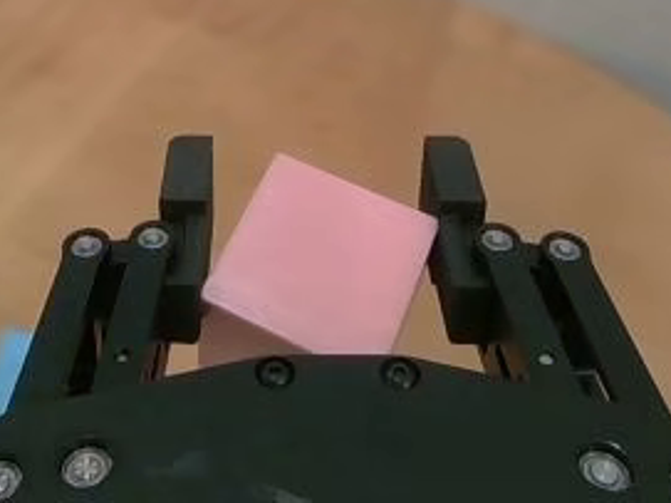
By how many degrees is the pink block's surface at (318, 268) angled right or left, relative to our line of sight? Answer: right by 5 degrees
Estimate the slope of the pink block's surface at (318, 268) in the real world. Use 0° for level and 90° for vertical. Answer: 16 degrees
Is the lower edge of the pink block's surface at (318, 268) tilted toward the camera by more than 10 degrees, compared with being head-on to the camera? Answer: yes
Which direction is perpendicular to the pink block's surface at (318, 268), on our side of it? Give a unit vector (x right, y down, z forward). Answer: x=0.09, y=-0.48, z=-0.87
